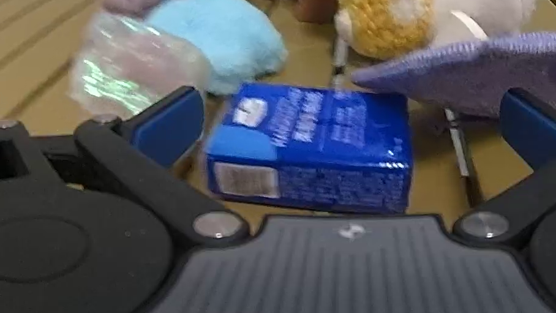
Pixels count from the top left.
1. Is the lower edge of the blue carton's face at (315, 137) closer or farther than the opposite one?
closer
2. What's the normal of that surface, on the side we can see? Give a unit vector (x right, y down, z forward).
(-0.05, -0.74, -0.67)
